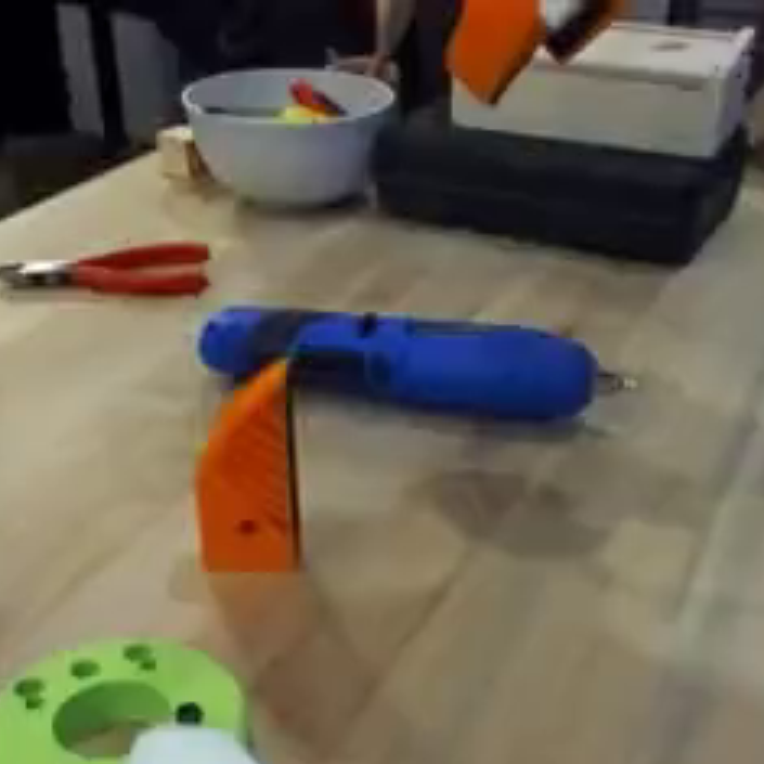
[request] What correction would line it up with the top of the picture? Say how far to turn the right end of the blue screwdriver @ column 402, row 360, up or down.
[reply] Turn it 10° up
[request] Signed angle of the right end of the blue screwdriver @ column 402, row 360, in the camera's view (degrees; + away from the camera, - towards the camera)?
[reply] -18
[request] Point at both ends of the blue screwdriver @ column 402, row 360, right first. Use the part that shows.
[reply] column 600, row 393 and column 201, row 326
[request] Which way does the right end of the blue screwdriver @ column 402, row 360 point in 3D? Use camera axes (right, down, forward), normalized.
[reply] x=0.94, y=0.16, z=-0.31
